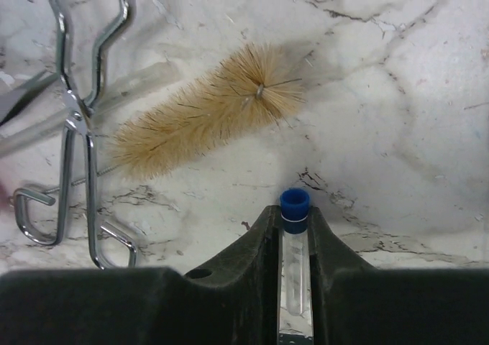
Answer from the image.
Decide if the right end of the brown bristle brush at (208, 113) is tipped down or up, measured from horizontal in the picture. up
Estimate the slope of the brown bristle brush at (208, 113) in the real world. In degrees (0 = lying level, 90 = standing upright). 0°
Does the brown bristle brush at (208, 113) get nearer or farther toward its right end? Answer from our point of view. nearer
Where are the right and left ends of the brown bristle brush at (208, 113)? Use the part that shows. (292, 65) and (117, 167)
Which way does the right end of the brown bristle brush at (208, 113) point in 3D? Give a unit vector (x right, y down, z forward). (0.76, -0.35, -0.55)
